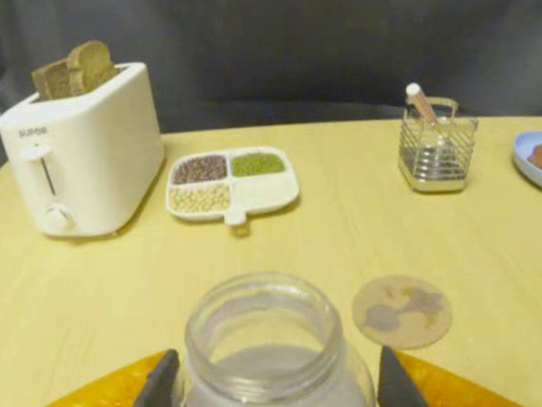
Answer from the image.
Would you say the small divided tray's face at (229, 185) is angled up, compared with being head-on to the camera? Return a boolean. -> True
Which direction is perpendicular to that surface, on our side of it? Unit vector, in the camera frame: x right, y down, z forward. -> (-0.05, -0.79, -0.61)
